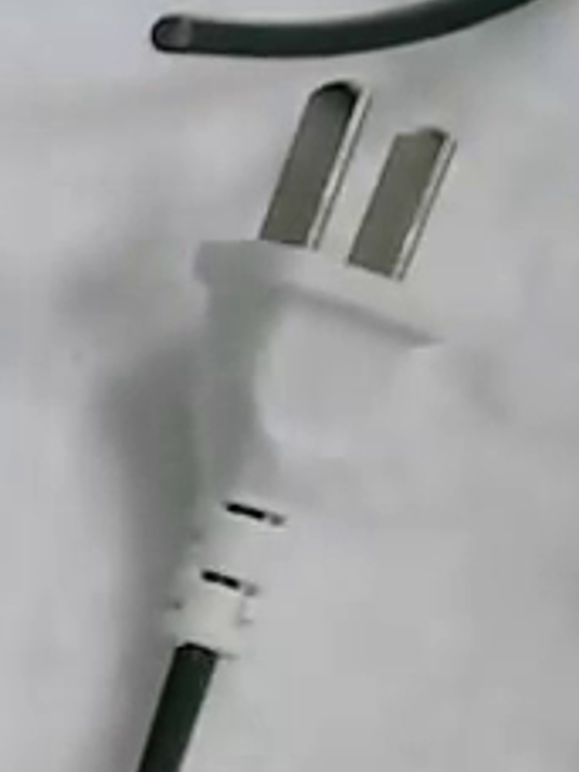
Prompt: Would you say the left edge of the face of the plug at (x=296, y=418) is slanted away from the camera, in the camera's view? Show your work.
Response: Normal (right, down, forward): (0.22, -0.29, -0.93)
Result: No.

